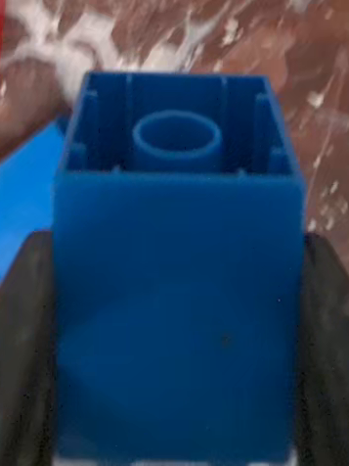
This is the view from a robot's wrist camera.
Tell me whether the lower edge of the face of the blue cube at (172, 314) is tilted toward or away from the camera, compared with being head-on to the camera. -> away
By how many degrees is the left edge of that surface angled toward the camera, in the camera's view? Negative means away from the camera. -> 1
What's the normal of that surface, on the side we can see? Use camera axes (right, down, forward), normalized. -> [0.02, 0.49, -0.87]
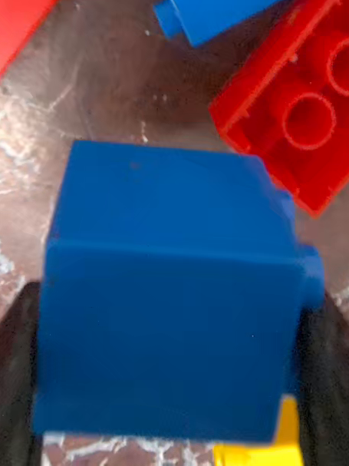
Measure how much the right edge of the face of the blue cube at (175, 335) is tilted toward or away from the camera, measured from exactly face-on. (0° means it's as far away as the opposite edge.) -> away by 3 degrees
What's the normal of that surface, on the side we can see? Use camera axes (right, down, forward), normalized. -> [0.05, 0.51, -0.86]
